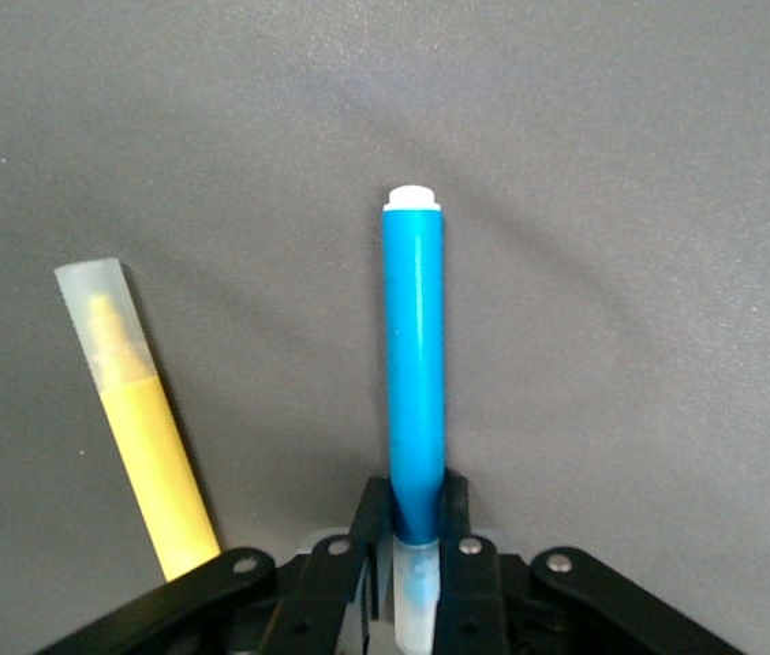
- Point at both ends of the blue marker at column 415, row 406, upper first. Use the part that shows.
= column 414, row 186 and column 417, row 654
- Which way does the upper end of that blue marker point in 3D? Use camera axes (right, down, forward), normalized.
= (-0.01, -0.99, -0.17)
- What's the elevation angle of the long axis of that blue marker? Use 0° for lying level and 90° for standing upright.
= 2°
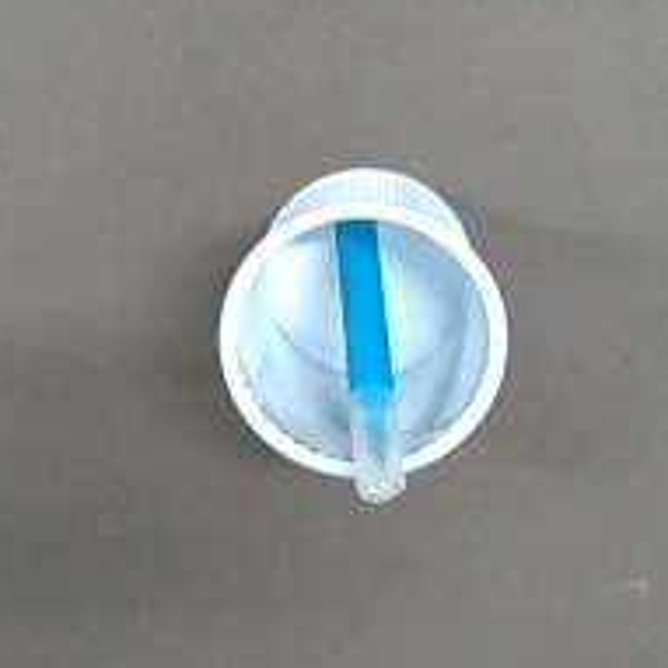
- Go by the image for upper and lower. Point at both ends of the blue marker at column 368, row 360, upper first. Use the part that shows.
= column 355, row 220 and column 381, row 502
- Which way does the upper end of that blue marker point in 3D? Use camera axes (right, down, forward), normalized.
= (-0.06, -0.82, 0.57)
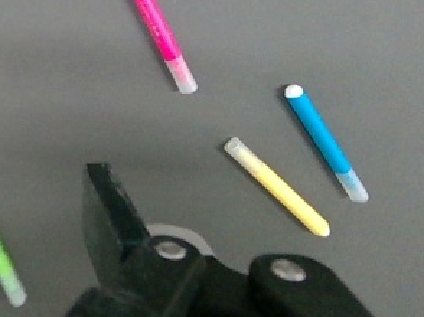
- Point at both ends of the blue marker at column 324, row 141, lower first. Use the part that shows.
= column 362, row 202 and column 289, row 85
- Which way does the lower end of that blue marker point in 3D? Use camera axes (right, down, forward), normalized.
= (0.43, 0.70, 0.58)
